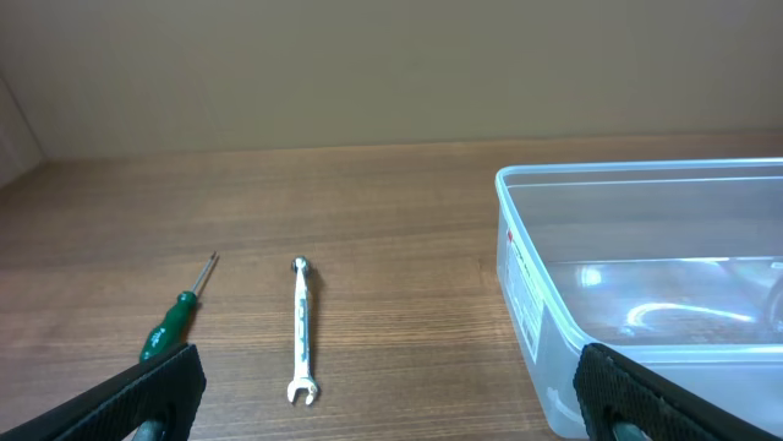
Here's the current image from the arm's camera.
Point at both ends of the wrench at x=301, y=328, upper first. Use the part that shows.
x=300, y=256 and x=302, y=405
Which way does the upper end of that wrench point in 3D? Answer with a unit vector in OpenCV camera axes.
x=-0.17, y=-0.68, z=0.72
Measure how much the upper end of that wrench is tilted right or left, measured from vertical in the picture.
1° left.
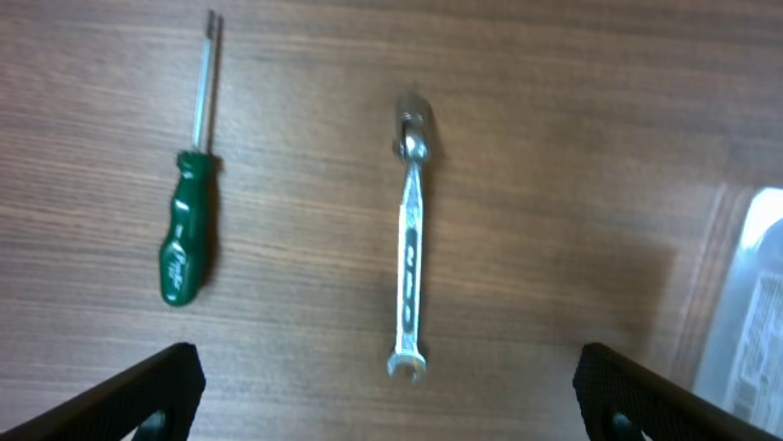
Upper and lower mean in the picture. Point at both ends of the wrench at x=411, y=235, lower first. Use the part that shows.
x=405, y=381 and x=416, y=93
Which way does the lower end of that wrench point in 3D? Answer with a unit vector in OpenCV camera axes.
x=-0.02, y=0.96, z=0.27
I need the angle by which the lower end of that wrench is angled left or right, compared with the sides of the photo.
2° left.
